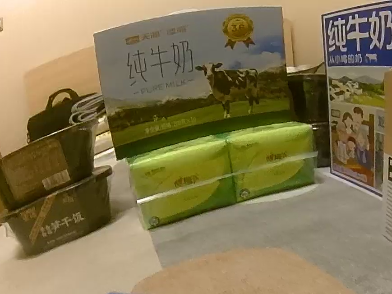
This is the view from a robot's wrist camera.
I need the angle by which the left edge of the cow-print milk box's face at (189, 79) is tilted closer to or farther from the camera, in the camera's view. Closer by 9°
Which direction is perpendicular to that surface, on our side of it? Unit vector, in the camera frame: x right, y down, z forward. (0.18, 0.13, -0.98)
